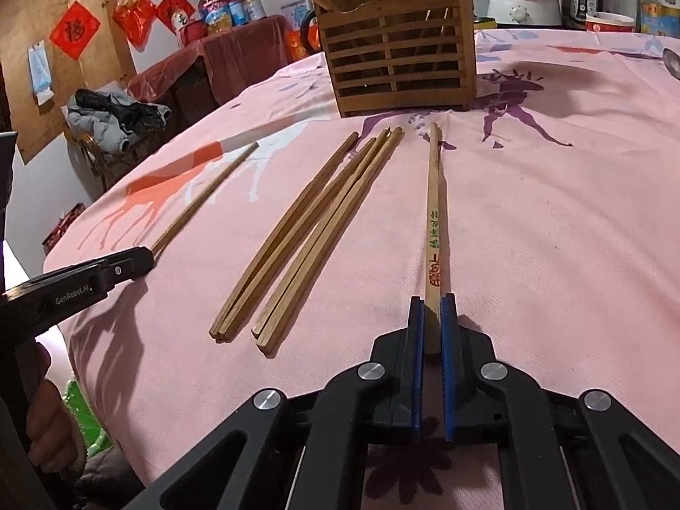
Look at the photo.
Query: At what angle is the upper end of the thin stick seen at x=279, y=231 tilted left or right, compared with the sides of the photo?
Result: 36 degrees right.
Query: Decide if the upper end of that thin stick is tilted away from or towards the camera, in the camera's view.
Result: Away.
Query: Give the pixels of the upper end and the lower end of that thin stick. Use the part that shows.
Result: x=358, y=134 and x=210, y=335
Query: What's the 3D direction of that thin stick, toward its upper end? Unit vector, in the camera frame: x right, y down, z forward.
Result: [0.37, -0.69, 0.62]
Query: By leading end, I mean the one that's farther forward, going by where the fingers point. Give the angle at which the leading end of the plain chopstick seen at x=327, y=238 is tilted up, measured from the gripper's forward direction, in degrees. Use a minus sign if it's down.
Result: 25
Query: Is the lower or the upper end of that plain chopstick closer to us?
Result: Lower.
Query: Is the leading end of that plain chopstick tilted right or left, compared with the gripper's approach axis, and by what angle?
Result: 13 degrees right.
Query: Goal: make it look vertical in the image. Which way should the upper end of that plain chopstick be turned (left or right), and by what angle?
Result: Turn it 32 degrees left.
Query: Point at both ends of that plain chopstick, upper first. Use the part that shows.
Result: x=401, y=129 and x=261, y=352
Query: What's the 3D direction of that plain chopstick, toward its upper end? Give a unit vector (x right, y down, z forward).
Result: [0.40, -0.70, 0.59]
